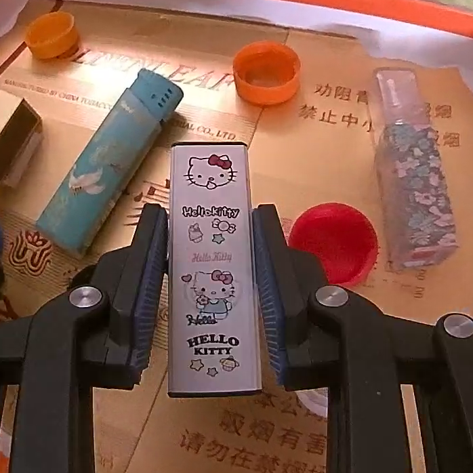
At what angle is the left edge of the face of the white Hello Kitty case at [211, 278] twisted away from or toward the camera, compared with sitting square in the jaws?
4 deg away
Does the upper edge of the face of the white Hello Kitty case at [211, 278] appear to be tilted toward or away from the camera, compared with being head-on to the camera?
Away
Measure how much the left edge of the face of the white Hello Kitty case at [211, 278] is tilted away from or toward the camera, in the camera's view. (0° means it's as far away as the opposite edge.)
5 deg away
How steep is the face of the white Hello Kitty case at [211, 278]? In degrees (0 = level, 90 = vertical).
5 deg
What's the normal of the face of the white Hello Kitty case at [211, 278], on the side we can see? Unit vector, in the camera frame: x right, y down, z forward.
(-0.02, -0.28, -0.96)
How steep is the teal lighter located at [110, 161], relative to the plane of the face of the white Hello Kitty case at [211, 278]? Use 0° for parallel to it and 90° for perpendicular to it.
2 deg
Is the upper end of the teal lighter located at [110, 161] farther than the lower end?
Yep
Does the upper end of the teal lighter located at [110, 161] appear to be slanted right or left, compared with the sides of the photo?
Right
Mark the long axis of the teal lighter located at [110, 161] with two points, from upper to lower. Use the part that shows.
[166, 77] and [55, 245]
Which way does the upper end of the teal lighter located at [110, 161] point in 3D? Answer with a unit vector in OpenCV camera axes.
(0.45, -0.87, 0.21)
